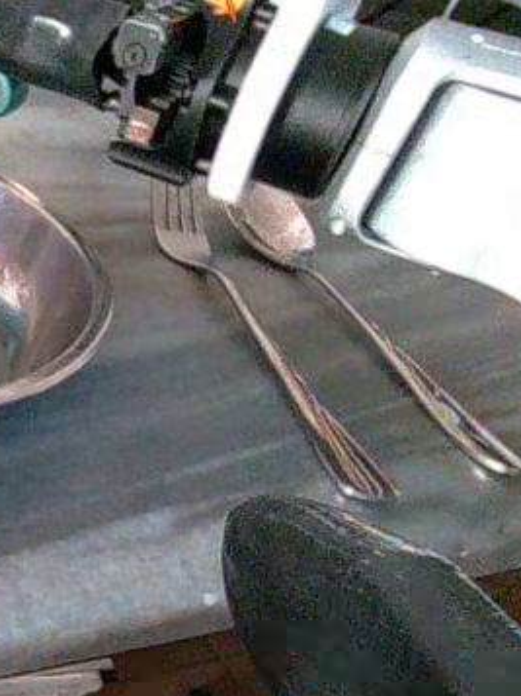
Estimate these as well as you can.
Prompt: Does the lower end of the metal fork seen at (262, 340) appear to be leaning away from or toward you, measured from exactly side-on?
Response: toward

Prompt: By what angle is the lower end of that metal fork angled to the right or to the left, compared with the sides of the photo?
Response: 36 degrees right

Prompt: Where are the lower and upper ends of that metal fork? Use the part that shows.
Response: (379, 503) and (149, 184)

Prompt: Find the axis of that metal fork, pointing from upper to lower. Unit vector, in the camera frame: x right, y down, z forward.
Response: [0.41, 0.61, -0.68]

